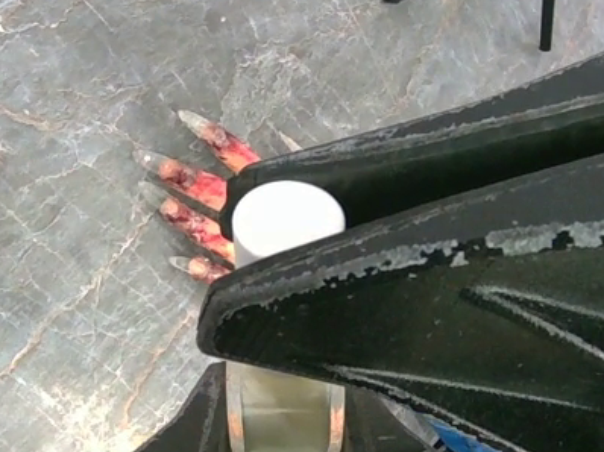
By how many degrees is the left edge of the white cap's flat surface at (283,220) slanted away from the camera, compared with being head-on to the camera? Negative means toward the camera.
10
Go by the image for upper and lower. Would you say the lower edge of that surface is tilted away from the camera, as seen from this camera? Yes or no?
no
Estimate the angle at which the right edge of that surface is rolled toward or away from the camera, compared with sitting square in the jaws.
toward by 7 degrees
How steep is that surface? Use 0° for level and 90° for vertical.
50 degrees
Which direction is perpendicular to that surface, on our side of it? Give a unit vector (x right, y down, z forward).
[-0.12, -0.50, -0.86]
